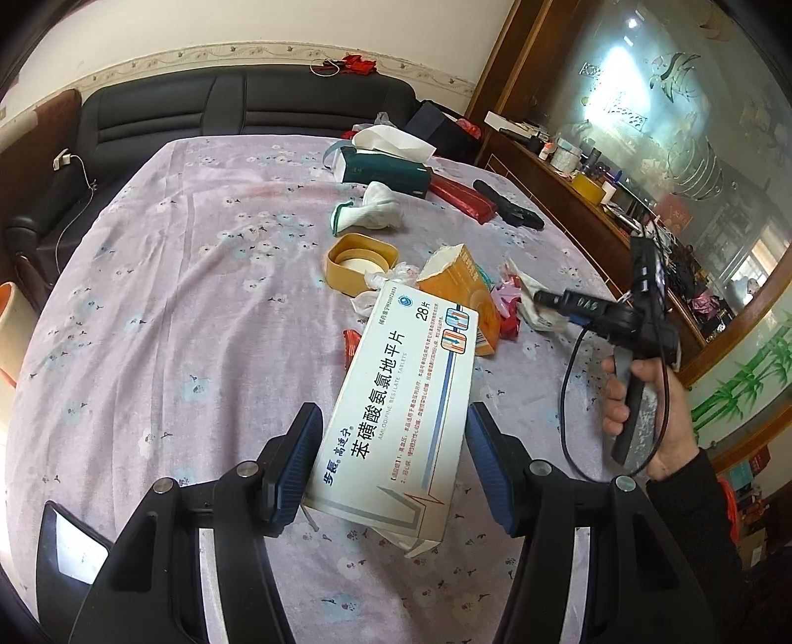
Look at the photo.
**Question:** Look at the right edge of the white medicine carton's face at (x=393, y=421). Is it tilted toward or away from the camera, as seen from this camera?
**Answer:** Away.

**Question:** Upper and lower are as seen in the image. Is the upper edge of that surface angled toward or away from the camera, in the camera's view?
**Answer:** Away.

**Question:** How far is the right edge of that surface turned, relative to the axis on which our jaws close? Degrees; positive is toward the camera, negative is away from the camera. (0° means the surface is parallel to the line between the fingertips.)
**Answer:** -9

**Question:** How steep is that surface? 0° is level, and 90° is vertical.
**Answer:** 7°.

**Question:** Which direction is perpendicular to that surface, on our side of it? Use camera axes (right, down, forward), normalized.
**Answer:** [0.17, -0.66, -0.73]

